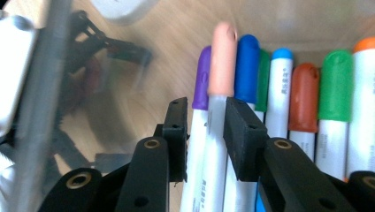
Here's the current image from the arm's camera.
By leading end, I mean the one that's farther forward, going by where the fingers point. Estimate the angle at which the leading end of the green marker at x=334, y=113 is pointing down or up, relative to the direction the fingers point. up by 69 degrees
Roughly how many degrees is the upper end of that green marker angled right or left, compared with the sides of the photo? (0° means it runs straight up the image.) right by 4 degrees
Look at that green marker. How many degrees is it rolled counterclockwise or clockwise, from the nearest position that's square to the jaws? clockwise by 7 degrees
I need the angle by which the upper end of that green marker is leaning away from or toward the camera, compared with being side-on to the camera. away by 4 degrees
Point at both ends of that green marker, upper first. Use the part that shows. x=339, y=50 and x=329, y=176
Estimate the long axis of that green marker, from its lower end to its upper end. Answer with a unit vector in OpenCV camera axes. (0.11, -0.99, 0.05)
